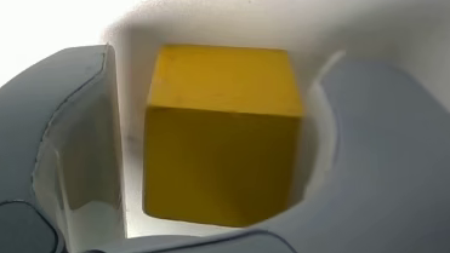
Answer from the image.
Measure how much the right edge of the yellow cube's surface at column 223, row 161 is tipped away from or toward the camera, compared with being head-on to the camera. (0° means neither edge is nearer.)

Toward the camera by 4°

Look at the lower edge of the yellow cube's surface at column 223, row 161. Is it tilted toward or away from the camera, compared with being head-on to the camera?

Away from the camera

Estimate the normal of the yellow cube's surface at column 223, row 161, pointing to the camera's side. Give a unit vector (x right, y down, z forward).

[-0.05, 0.39, -0.92]

